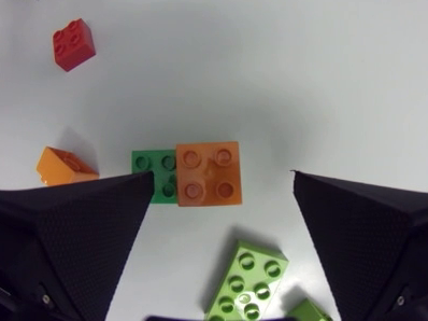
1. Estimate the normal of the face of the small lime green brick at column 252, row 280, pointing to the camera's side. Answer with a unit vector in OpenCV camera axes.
(-0.09, -0.11, -0.99)
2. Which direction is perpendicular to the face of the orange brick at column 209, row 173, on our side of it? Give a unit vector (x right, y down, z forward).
(-0.09, -0.10, -0.99)
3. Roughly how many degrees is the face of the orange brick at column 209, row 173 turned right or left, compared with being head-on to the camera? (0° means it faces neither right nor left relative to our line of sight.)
6° left
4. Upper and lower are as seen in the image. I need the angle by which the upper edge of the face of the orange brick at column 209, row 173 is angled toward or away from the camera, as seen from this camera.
3° away
